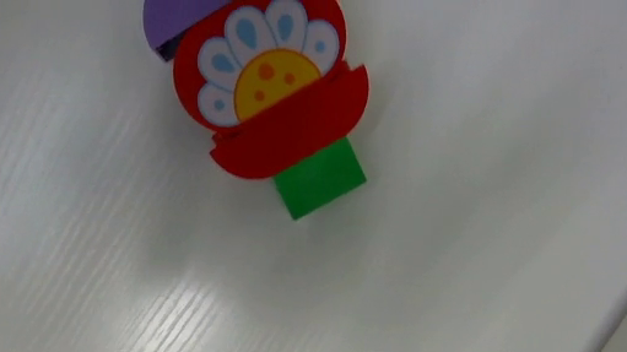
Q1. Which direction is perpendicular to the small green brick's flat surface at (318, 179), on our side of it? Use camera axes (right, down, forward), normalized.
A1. (0.17, 0.06, -0.98)

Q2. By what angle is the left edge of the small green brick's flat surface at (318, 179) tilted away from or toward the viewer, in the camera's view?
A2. 10 degrees toward the viewer

